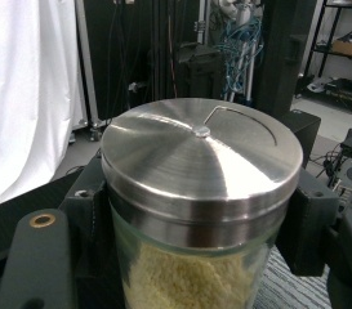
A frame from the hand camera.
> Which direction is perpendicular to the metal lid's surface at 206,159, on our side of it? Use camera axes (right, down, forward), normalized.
(0.04, -0.82, -0.57)
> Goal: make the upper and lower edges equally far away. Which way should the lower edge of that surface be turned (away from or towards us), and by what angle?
Turn it away from us by 54 deg
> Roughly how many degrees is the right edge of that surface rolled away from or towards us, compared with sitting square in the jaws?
0 deg
